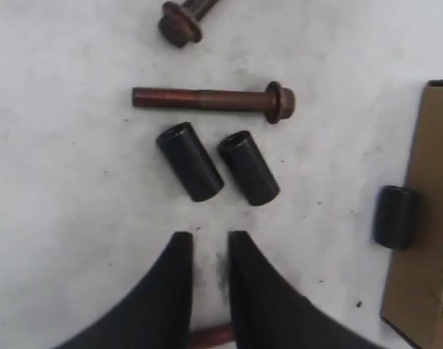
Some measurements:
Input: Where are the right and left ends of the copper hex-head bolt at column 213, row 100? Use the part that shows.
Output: column 295, row 104 and column 131, row 96
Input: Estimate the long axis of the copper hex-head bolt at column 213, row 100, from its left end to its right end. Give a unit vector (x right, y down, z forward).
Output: (0.96, 0.00, 0.28)
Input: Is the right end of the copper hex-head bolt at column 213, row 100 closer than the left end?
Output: No
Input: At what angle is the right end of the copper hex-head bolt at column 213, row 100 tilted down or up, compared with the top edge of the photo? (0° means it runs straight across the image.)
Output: 3° down
